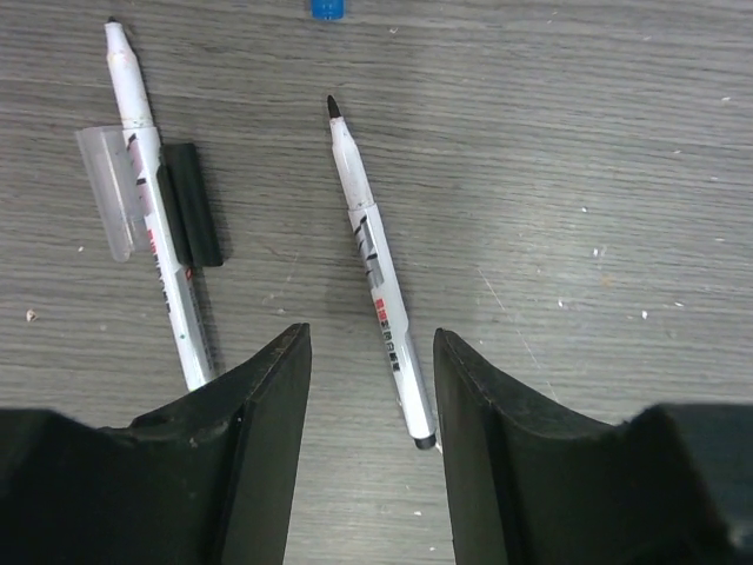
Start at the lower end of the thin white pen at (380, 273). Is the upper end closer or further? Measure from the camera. closer
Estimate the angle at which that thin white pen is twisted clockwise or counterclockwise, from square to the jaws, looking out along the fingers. counterclockwise by 18 degrees
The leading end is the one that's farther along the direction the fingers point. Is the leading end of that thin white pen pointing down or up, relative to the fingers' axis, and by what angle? up by 55 degrees
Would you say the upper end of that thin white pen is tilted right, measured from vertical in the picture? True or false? false
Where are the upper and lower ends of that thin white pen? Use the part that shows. (333, 95) and (426, 448)
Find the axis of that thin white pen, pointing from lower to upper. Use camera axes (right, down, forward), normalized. x=-0.25, y=-0.93, z=-0.26
